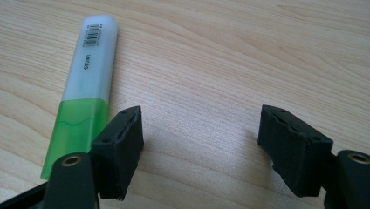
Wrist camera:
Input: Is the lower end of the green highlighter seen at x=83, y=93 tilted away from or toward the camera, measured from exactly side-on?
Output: Toward the camera
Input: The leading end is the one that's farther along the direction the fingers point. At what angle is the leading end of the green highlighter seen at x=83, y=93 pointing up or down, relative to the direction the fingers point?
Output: Up by 41°
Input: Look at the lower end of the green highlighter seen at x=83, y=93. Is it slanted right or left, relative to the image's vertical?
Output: Left
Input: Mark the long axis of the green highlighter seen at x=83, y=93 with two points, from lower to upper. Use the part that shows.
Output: x=61, y=179 and x=104, y=12
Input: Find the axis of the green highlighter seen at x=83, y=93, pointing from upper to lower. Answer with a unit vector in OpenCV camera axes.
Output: (0.06, 0.86, -0.51)
